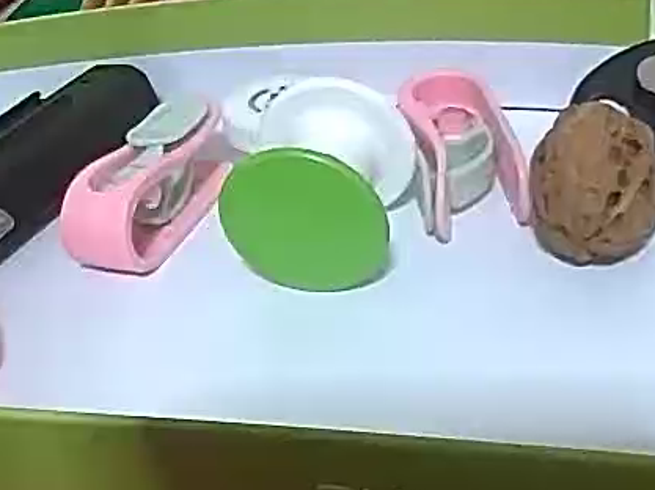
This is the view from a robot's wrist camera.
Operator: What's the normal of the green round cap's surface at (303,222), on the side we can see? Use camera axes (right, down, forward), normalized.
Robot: x=-0.27, y=0.57, z=-0.78
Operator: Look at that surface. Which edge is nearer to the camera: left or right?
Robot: The right edge.
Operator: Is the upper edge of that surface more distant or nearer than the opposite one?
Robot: Nearer.
